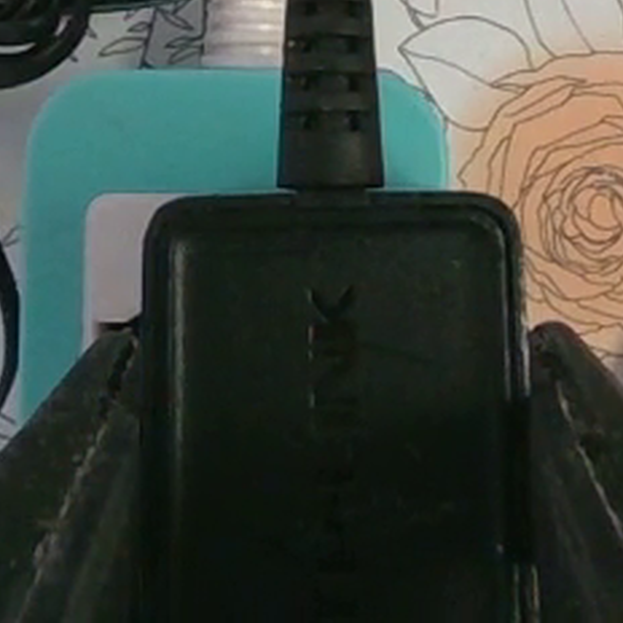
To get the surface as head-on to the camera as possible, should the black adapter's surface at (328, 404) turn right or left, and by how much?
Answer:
turn it left by 1°
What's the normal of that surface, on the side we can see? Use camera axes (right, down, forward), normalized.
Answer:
[0.00, 0.03, -1.00]
